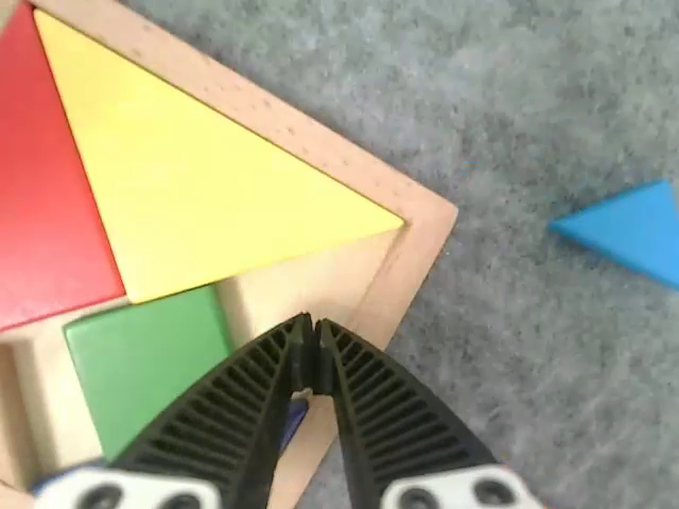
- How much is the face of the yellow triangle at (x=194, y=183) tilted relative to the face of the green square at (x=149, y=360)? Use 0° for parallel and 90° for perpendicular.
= 2°
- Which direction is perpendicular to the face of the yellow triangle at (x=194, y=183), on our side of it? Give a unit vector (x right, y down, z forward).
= [0.11, 0.08, -0.99]
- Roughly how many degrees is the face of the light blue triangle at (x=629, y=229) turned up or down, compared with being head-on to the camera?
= 4° down
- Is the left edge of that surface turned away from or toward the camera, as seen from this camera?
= Toward
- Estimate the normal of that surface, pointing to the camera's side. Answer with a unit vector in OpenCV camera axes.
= [0.15, 0.10, -0.98]
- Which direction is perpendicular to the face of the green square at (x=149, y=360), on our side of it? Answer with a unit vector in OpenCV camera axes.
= [0.14, 0.06, -0.99]
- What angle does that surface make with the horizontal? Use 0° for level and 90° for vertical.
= 1°
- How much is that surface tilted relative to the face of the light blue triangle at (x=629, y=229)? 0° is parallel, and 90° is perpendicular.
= 2°
